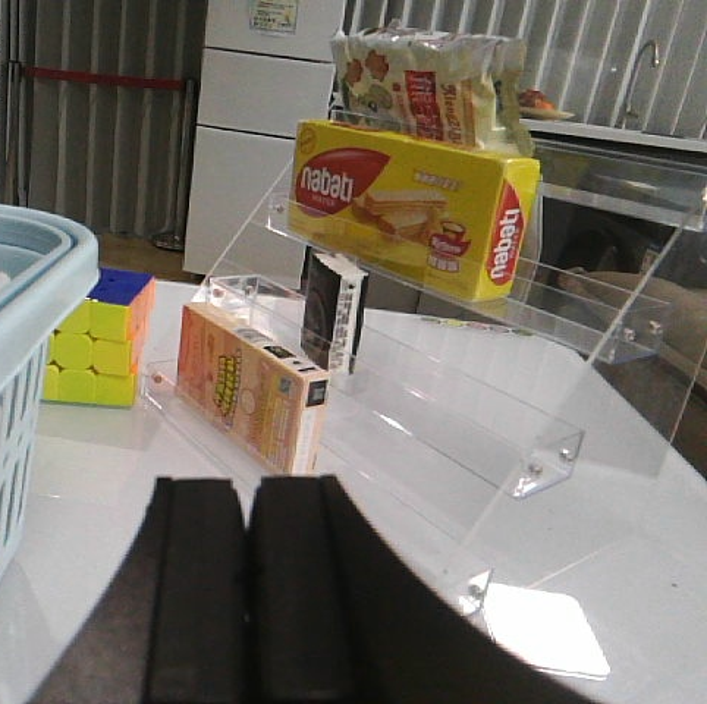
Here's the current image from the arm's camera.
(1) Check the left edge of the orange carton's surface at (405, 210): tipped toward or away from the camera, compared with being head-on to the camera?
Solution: Away
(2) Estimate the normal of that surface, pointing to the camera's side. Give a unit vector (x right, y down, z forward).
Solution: (-0.70, 0.17, -0.69)
